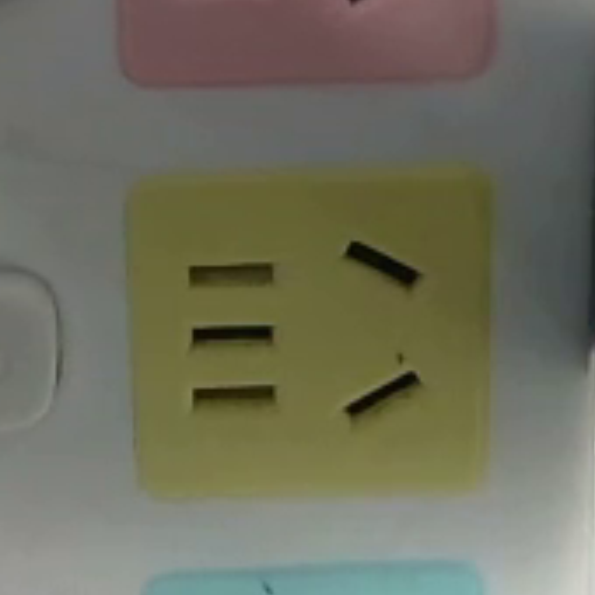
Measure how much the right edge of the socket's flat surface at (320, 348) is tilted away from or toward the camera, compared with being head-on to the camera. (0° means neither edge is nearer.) Away from the camera by 5°.
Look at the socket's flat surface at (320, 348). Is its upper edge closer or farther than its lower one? Closer.
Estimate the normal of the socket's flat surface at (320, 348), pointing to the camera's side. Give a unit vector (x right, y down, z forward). (0.07, 0.46, -0.88)
